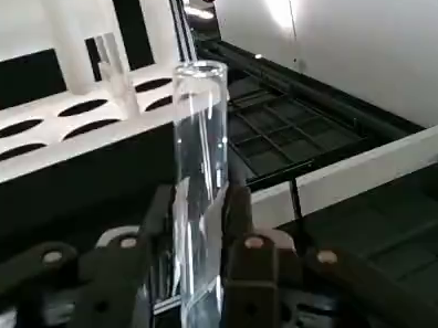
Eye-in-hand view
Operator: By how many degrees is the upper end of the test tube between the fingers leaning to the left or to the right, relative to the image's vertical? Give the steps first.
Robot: Ends: upper (202, 61); lower (197, 327)
Result: 1° right
